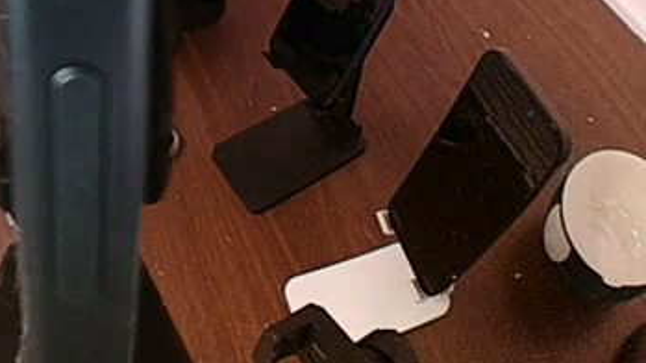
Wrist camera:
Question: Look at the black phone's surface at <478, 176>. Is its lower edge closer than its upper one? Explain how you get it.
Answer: Normal (right, down, forward): (-0.85, 0.17, -0.50)
Result: No.

